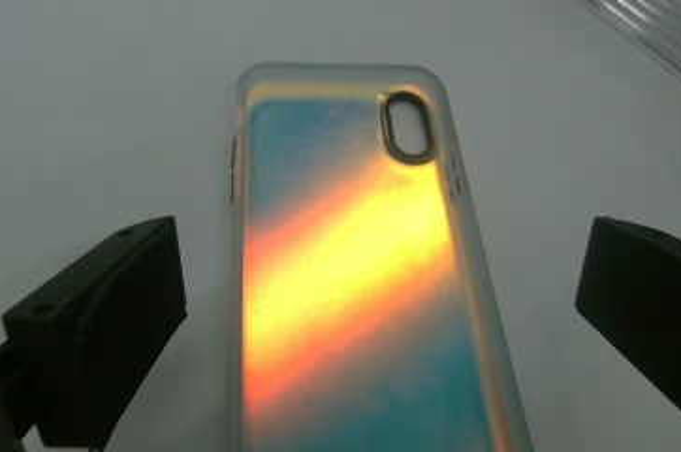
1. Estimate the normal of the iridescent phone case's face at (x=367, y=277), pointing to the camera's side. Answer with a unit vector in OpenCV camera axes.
x=0.13, y=-0.44, z=-0.89
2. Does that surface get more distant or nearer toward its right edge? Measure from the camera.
more distant
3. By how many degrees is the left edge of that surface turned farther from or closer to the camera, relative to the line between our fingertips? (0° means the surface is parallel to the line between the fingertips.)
closer by 7°
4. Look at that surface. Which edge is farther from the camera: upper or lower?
upper
